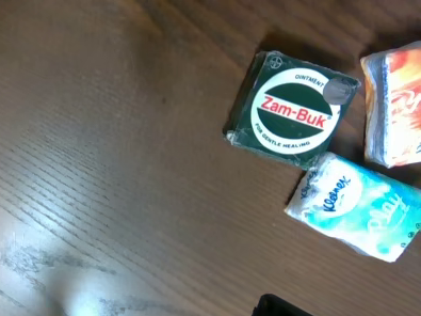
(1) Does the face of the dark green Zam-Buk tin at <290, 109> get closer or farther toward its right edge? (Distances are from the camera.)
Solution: Farther.
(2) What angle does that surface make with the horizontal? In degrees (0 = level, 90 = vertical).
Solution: 2 degrees.
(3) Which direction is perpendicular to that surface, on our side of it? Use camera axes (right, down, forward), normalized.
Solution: (0.20, 0.13, -0.97)
